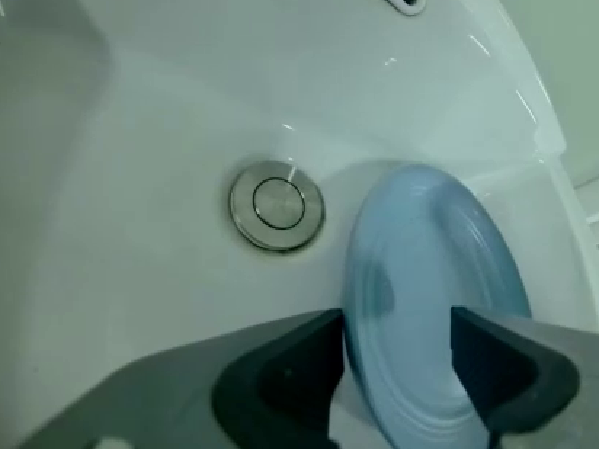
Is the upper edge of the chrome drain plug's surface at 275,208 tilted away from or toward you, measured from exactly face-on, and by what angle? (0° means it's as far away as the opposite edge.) Away from me by 17°
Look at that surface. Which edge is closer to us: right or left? The left edge
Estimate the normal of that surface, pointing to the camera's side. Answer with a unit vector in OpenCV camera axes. x=0.33, y=-0.23, z=-0.92
